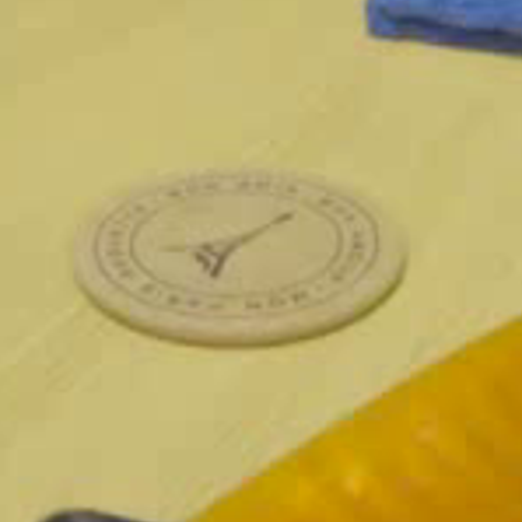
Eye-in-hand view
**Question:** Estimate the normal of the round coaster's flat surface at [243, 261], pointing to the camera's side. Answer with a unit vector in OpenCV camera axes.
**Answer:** [-0.07, -0.83, -0.55]

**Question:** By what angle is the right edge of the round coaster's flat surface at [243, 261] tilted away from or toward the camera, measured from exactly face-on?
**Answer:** 8 degrees toward the camera

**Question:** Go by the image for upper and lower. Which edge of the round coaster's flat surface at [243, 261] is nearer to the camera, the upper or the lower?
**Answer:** the lower edge

